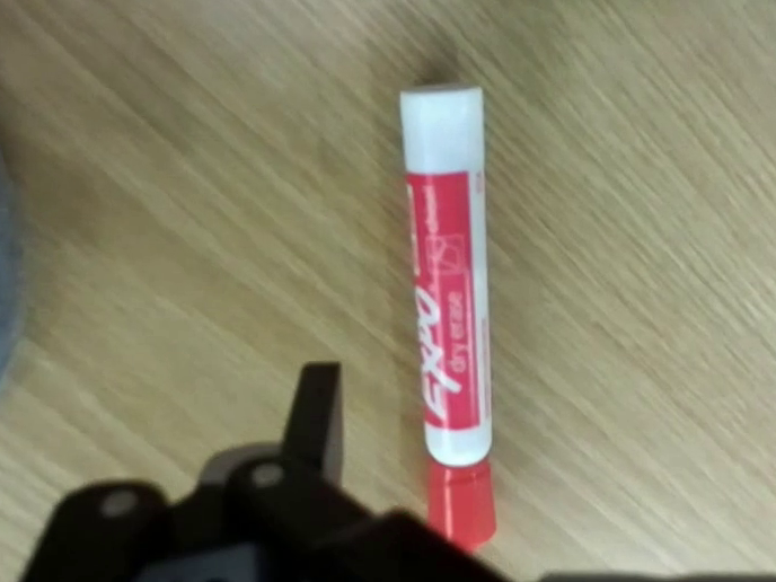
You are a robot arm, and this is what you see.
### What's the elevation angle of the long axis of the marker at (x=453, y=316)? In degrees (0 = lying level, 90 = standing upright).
1 degree

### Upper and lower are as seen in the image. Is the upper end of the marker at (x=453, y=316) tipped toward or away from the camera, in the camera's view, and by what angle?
23 degrees toward

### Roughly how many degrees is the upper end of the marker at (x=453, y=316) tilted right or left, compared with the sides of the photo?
2 degrees left

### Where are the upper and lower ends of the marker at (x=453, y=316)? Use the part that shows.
(x=443, y=85) and (x=463, y=550)

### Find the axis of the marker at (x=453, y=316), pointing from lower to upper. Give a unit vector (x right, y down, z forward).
x=-0.07, y=-0.94, z=-0.34

